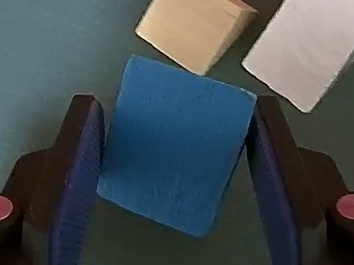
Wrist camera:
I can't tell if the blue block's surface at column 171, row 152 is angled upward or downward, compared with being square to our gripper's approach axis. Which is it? upward
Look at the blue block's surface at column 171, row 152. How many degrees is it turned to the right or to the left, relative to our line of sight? to the left by 19 degrees
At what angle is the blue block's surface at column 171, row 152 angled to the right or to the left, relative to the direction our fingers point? to the left by 18 degrees
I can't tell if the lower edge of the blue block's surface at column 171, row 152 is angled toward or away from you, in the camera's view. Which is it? away from me
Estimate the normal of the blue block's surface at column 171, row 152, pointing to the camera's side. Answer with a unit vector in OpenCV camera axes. x=-0.29, y=0.32, z=-0.90
